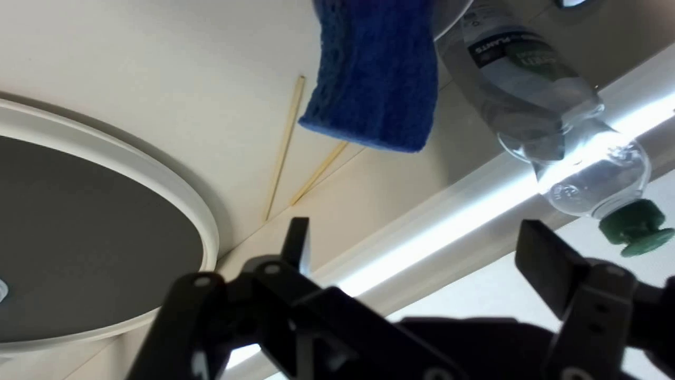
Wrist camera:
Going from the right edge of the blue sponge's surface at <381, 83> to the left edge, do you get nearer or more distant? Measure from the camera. Nearer
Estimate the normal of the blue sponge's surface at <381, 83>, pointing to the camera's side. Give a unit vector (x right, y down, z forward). [0.52, 0.14, -0.84]
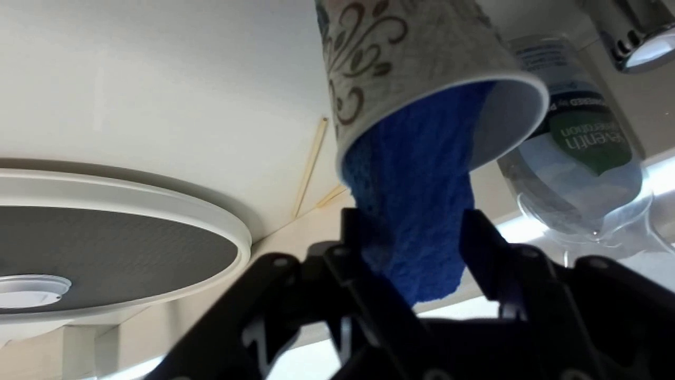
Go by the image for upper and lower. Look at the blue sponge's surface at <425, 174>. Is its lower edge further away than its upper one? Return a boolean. True
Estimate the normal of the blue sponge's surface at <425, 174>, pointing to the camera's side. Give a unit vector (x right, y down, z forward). [0.28, 0.26, -0.92]
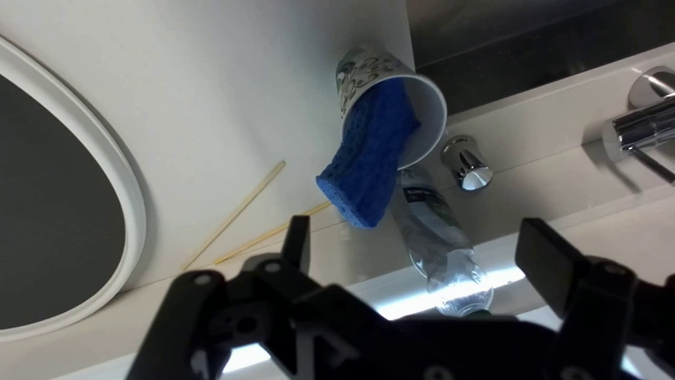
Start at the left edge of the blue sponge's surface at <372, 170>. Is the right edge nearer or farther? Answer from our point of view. Farther
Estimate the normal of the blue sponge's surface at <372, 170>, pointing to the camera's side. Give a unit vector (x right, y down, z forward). [0.72, 0.14, -0.68]
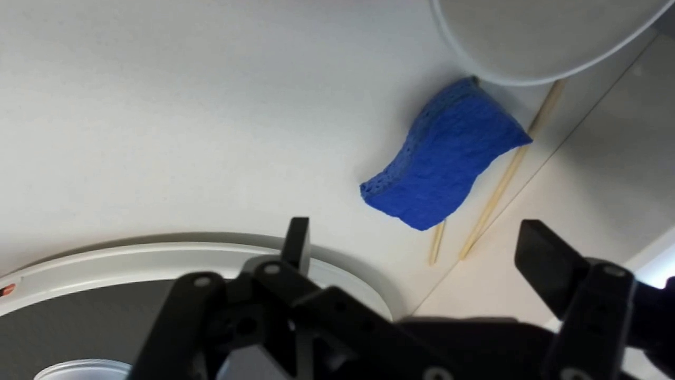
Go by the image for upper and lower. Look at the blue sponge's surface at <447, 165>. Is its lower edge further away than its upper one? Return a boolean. True
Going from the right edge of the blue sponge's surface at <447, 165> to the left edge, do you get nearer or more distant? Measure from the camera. Nearer
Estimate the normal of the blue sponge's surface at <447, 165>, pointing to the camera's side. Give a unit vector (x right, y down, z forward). [0.13, 0.68, -0.72]
